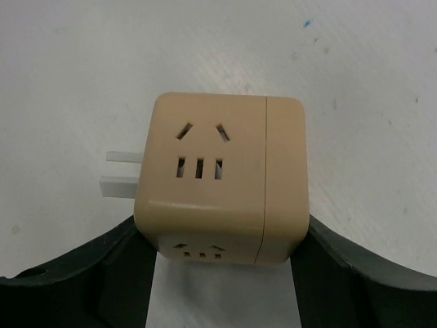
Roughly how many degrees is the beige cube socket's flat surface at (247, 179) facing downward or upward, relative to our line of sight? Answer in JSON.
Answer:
{"direction": "up", "degrees": 21}
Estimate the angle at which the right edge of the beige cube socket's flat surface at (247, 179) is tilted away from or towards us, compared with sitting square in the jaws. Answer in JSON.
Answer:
{"direction": "away", "degrees": 1}
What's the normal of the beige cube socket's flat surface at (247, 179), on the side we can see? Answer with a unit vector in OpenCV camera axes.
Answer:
x=-0.01, y=-0.40, z=-0.92
